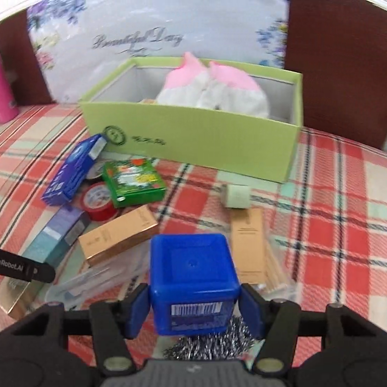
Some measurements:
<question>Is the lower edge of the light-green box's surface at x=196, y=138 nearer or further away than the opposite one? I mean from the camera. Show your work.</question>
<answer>Normal (right, down, forward): (-0.31, 0.76, -0.57)
Result: Further away.</answer>
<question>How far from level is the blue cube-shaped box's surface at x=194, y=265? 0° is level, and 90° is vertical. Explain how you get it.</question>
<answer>Normal (right, down, forward): (0.02, -0.83, -0.56)
Up: (-0.05, -0.63, -0.77)
Result: 17 deg.</answer>
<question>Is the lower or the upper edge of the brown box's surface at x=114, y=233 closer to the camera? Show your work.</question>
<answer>Normal (right, down, forward): (-0.03, -0.64, -0.76)
Result: Lower.</answer>
